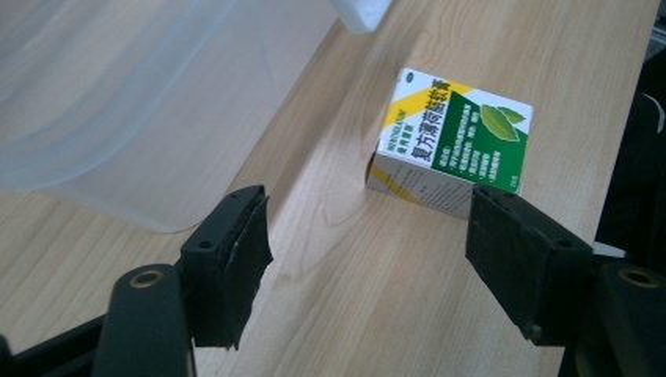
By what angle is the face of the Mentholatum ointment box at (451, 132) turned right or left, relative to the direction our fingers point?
1 degree right

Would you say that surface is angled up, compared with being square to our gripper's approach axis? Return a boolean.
True

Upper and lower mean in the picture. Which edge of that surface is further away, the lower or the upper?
Upper

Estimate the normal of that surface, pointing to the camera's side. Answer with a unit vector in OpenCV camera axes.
(0.01, -0.33, -0.94)

